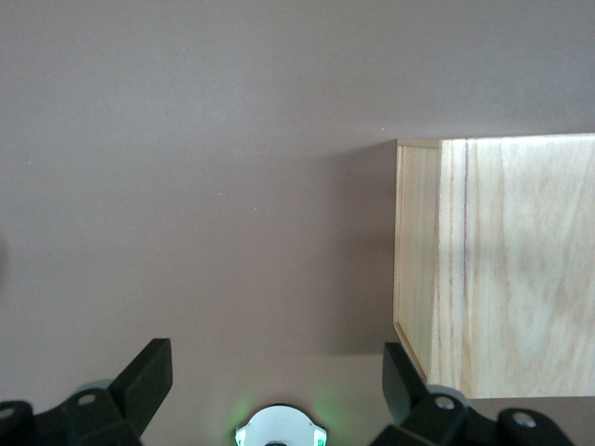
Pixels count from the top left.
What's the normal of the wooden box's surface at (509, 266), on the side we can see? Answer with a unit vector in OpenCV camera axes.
[-0.02, 0.23, -0.97]

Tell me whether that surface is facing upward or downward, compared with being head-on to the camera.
Downward

